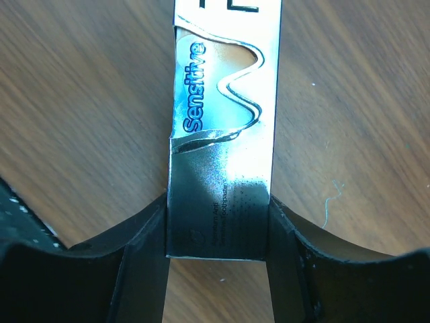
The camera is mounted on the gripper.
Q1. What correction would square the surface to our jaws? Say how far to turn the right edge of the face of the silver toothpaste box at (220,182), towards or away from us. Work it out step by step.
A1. Normal (right, down, forward): [0.00, 0.00, -1.00]
Line between the fingertips: [1.00, 0.00, -0.02]
Result: Turn it towards us by 1 degree.

